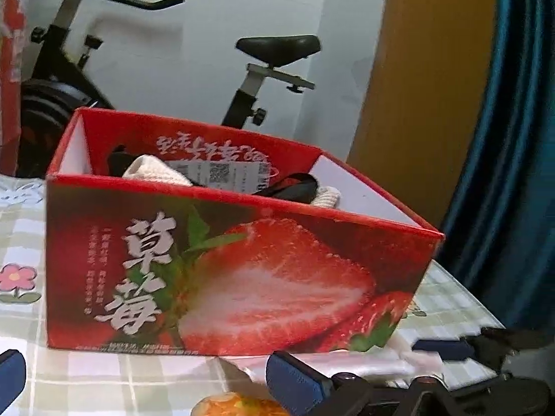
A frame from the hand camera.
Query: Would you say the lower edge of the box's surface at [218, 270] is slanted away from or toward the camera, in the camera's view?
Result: away from the camera
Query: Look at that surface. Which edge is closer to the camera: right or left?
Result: the left edge
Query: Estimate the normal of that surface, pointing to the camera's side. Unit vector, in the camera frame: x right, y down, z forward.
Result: (0.38, 0.41, -0.83)
